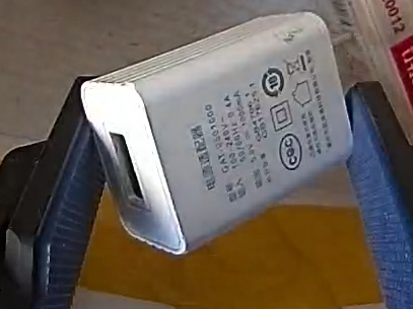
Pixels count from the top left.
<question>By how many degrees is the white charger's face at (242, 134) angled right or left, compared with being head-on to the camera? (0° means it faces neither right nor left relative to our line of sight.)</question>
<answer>37 degrees right</answer>
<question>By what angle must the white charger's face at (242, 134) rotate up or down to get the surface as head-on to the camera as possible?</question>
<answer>turn it 4 degrees up</answer>
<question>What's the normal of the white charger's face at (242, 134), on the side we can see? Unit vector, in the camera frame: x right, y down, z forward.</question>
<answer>(0.55, 0.09, -0.83)</answer>
